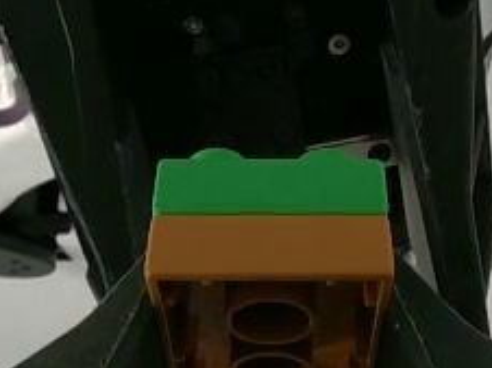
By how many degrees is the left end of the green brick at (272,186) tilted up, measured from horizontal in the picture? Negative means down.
1

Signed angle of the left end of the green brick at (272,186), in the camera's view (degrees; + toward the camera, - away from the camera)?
-2

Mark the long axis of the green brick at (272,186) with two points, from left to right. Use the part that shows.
(155,185) and (388,187)

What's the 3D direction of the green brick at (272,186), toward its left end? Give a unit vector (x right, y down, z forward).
(-1.00, -0.01, 0.06)

